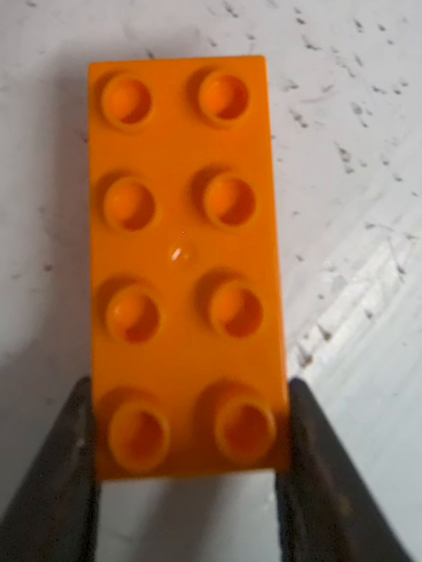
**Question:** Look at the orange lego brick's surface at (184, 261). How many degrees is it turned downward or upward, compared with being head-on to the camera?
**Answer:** Down by 5°

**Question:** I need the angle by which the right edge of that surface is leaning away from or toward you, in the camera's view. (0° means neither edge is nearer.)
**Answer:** Away by 3°

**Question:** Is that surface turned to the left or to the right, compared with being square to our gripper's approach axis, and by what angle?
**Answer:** Right by 4°

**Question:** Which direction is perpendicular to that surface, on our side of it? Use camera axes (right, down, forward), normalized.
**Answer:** x=0.10, y=0.11, z=-0.99

